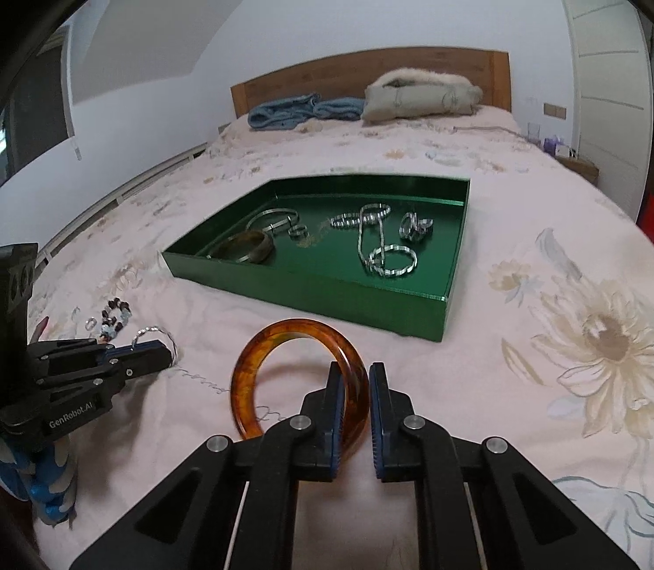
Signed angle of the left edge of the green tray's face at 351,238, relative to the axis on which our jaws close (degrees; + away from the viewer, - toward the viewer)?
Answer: 8
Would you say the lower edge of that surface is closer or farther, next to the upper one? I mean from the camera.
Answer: Closer
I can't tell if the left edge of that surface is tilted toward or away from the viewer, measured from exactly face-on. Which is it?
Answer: Away
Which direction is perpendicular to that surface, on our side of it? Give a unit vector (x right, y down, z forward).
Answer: x=-0.20, y=-0.77, z=-0.60
